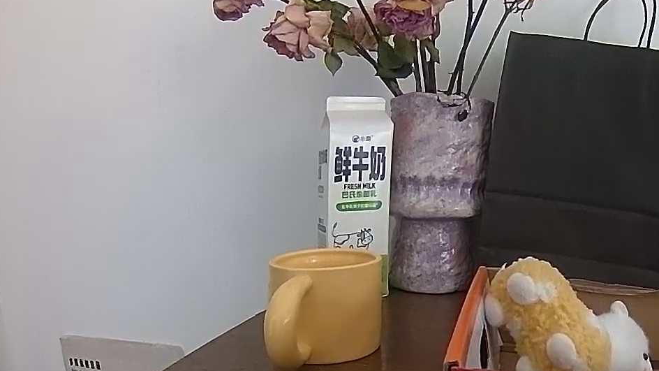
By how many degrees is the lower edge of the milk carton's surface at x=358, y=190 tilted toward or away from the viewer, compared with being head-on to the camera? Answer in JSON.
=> {"direction": "away", "degrees": 2}
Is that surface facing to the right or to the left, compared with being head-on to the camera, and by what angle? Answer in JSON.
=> {"direction": "right", "degrees": 13}
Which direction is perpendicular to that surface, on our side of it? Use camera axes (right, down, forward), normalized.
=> (0.18, 0.02, -0.98)
